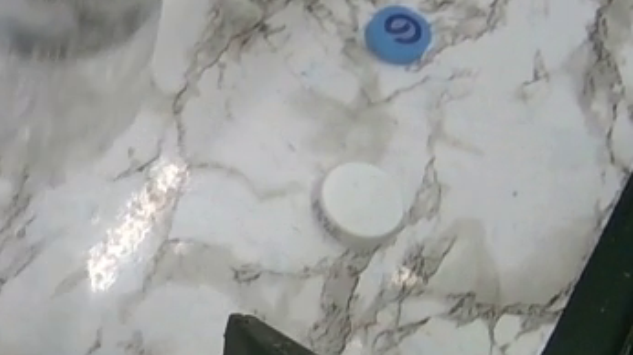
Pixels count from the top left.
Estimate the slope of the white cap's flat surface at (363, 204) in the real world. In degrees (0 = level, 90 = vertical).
5°
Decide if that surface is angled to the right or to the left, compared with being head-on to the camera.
To the right
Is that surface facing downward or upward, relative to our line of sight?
Upward
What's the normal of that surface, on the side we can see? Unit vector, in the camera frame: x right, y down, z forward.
x=0.26, y=-0.46, z=-0.85
